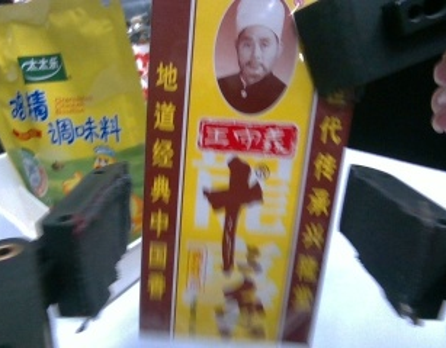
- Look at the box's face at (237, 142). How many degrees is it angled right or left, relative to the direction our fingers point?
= left by 4 degrees
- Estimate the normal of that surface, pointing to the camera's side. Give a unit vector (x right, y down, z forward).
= x=-0.03, y=0.11, z=-0.99
